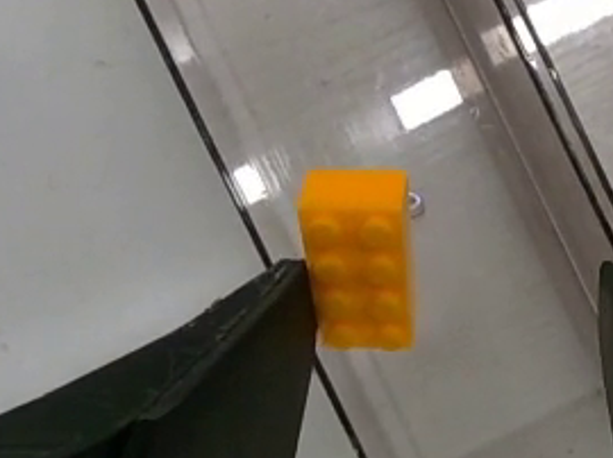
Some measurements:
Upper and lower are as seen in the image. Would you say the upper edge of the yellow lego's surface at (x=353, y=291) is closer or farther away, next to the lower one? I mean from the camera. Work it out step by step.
Normal (right, down, forward): x=-0.13, y=0.50, z=-0.86
Result: Closer.
